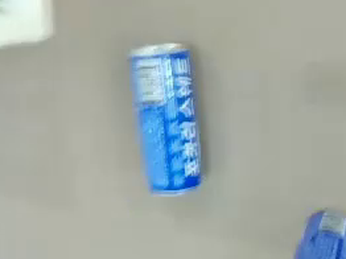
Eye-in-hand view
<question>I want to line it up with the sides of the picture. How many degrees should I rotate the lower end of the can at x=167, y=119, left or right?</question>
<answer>Turn it 6° left</answer>
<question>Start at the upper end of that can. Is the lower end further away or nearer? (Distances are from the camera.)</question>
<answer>Further away</answer>
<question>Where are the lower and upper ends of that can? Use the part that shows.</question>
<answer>x=175, y=194 and x=159, y=44</answer>
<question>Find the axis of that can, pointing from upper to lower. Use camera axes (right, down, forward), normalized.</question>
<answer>x=0.10, y=0.97, z=0.22</answer>
